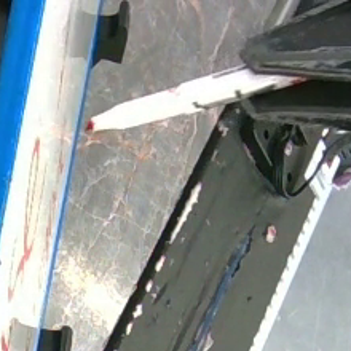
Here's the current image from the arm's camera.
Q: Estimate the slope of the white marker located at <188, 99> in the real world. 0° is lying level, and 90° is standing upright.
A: 56 degrees.
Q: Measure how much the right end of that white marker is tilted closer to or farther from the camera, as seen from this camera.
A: 0 degrees.
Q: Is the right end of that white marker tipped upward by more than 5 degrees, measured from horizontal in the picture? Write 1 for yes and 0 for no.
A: 1
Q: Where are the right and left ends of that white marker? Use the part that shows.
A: <301, 69> and <86, 126>
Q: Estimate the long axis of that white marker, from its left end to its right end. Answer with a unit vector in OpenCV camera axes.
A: (0.98, -0.19, -0.03)
